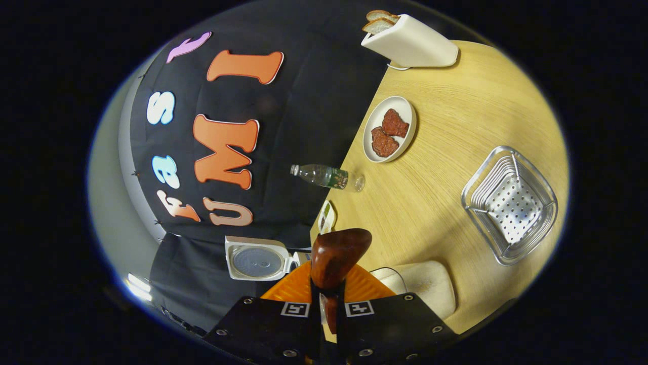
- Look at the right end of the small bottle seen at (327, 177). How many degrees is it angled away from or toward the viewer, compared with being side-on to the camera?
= 12° away
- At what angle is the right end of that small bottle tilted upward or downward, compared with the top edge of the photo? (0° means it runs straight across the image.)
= 12° down
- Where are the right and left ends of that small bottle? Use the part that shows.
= (364, 184) and (290, 169)
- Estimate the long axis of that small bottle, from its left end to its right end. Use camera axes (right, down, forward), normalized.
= [0.96, 0.22, 0.19]
